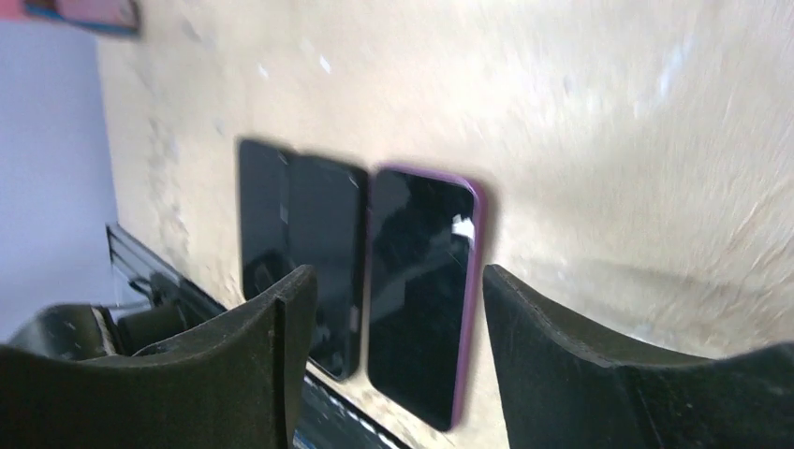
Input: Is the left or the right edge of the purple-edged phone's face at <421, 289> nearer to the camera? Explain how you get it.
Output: Normal (right, down, forward): (-0.67, 0.17, -0.72)
Result: The right edge.
